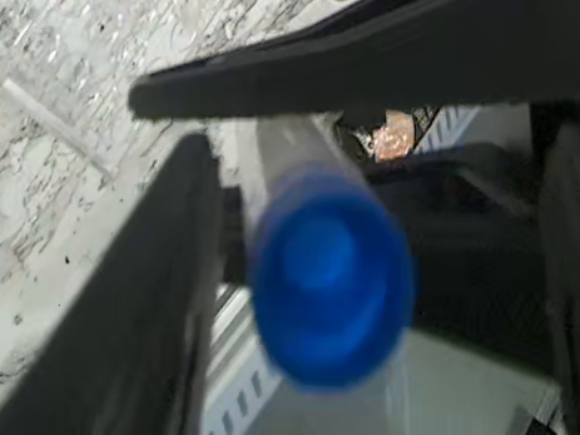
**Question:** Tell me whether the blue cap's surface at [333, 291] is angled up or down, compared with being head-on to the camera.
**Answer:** Down.

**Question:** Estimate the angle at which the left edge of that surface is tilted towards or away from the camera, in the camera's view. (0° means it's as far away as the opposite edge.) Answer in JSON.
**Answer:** {"direction": "towards", "degrees": 11}

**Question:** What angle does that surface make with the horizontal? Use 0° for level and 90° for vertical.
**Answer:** 45°.

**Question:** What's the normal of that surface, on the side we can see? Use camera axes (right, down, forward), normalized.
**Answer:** (0.13, 0.17, -0.98)

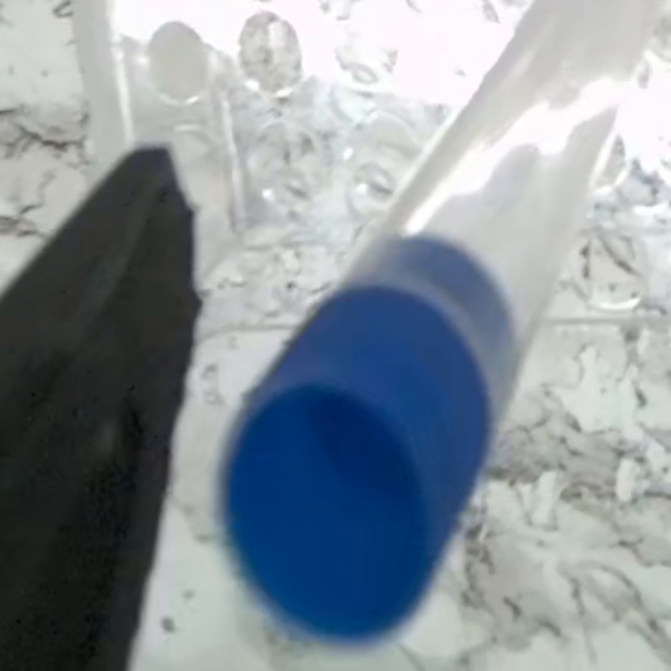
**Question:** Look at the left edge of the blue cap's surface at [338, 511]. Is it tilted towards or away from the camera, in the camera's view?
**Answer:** Away.

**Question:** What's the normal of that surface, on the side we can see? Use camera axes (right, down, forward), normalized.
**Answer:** (-0.40, 0.47, -0.79)

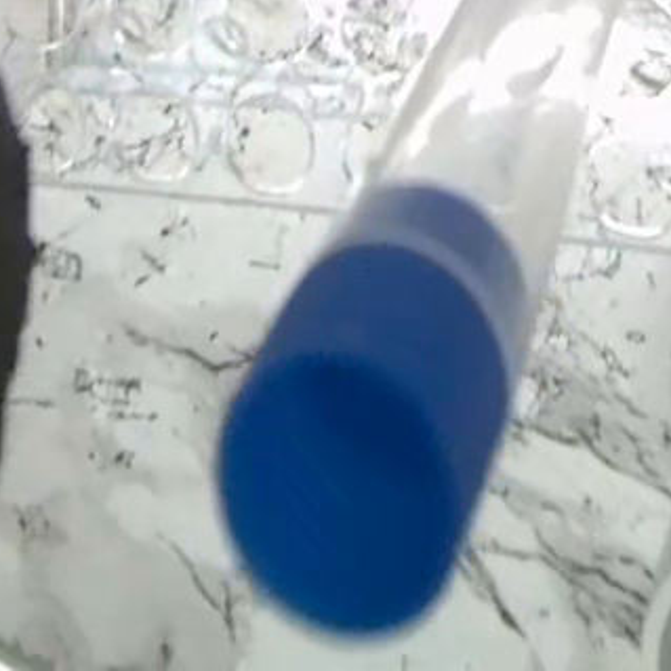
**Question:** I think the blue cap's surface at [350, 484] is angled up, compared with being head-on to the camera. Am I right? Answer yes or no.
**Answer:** No.

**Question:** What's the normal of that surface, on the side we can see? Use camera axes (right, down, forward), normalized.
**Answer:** (-0.28, 0.36, -0.89)

